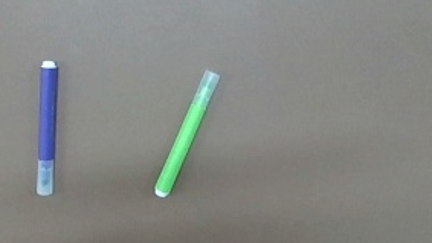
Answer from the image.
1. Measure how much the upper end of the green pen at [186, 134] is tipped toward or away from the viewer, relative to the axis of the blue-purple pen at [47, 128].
4 deg away
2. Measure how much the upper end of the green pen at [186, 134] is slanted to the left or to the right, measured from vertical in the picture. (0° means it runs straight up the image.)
24 deg right
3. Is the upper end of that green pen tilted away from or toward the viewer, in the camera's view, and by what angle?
9 deg toward
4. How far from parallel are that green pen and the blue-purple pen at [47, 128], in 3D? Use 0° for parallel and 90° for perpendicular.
19 deg
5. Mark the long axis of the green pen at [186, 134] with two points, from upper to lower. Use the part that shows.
[213, 72] and [159, 197]
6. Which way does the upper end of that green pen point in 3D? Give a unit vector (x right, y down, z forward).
(0.40, -0.91, -0.11)
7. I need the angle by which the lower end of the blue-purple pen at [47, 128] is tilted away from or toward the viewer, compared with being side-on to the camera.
13 deg away
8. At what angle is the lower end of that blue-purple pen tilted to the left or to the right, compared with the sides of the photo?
2 deg left
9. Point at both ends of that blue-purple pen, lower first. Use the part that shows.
[44, 194] and [49, 61]
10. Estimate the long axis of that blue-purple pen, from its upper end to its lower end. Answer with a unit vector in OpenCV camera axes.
(-0.09, 0.98, 0.20)
